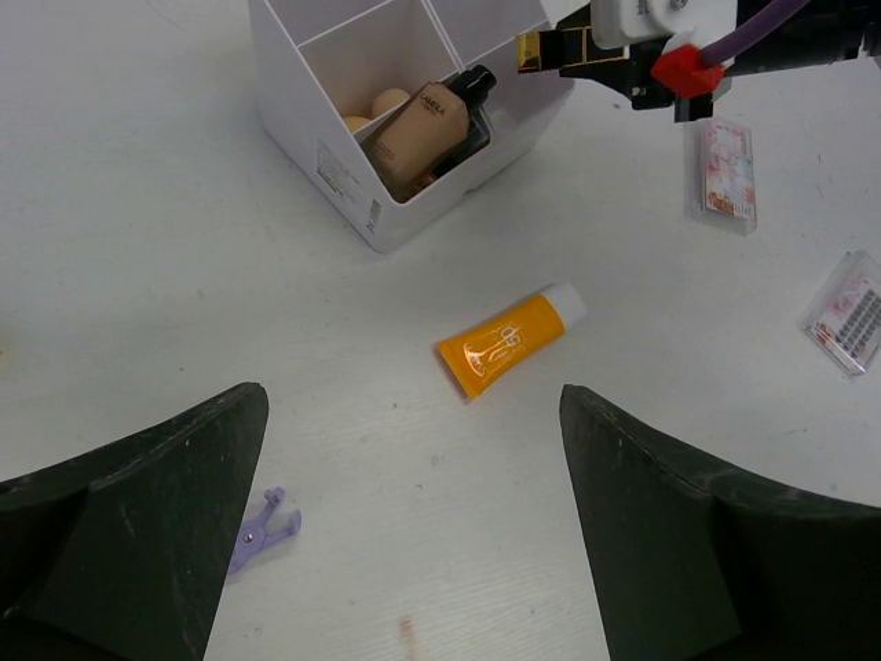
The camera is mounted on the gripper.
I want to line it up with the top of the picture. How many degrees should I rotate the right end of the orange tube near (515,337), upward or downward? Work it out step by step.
Ends: right (579,296); left (453,376)
Result: turn it 32° down

